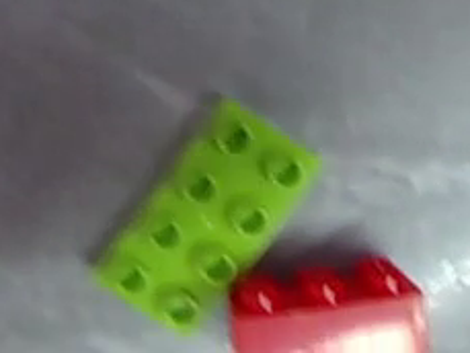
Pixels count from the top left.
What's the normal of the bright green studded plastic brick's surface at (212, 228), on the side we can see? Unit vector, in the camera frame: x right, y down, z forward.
[0.05, 0.15, -0.99]
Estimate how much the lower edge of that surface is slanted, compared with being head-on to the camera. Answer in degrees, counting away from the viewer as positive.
12
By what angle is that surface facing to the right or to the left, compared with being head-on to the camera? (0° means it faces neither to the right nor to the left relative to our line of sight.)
right by 1°
